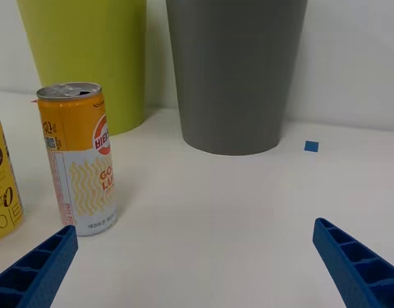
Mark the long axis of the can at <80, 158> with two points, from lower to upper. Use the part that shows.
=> <92, 234> and <68, 82>
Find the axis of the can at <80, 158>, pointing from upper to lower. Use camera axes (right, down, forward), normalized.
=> [0.00, 0.90, 0.43]
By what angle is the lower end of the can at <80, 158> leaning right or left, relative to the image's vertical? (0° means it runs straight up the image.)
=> right by 9 deg
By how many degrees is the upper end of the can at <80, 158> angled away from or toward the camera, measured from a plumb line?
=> 0 deg
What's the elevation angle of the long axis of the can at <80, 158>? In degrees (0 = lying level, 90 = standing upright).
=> 90 deg
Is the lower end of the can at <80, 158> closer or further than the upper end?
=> further
